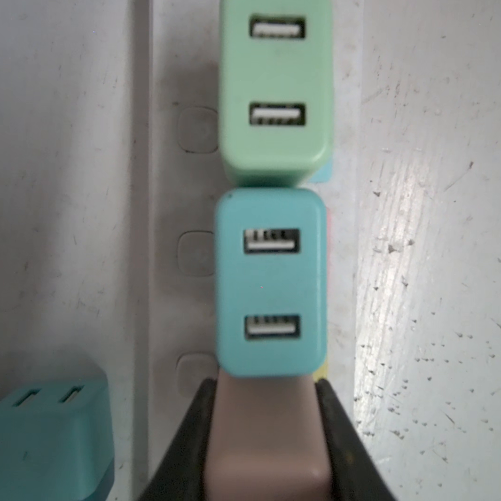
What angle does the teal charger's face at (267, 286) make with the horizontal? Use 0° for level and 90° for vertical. 2 deg
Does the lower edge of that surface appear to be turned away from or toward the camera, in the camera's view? away from the camera
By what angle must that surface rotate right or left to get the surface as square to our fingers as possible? turn it 3 deg left
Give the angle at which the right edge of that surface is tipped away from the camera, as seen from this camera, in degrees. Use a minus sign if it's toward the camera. 4
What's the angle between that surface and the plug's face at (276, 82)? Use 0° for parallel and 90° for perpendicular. 1 deg
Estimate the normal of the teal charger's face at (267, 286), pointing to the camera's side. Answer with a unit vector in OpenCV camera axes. [0.02, 0.13, -0.99]
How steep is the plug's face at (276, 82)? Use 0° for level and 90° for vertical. 2 deg
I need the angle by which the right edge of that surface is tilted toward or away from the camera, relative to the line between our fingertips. 3 deg away from the camera
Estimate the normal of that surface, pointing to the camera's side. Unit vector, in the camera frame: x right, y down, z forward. [0.01, 0.12, -0.99]
